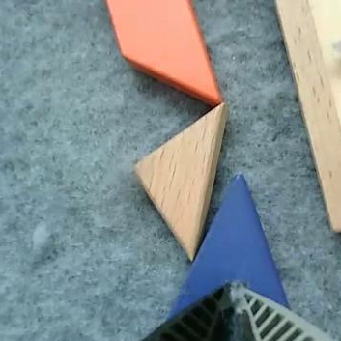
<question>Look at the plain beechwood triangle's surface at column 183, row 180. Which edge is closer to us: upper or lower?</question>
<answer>Lower</answer>
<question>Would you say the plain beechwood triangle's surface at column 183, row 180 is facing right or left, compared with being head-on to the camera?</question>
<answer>Left</answer>
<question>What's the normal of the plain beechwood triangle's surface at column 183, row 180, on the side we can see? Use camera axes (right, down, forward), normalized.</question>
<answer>x=-0.31, y=-0.19, z=-0.93</answer>
